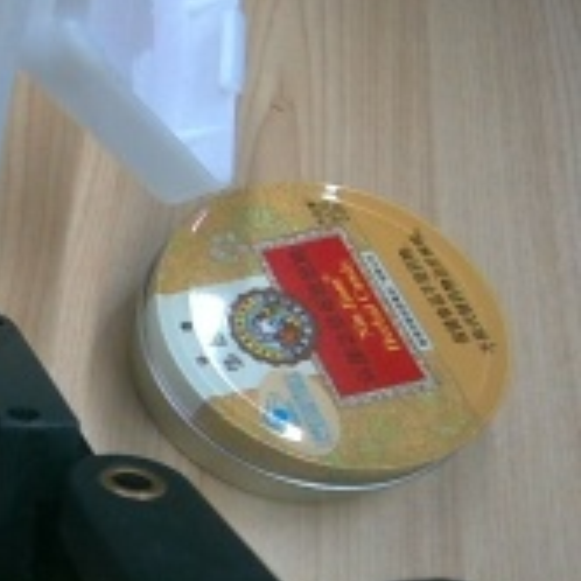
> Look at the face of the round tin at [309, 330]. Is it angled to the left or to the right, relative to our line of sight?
Right.
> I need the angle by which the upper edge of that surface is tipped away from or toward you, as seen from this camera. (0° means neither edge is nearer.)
Away by 31°.
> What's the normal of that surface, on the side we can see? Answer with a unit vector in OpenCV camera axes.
[0.39, -0.51, -0.77]
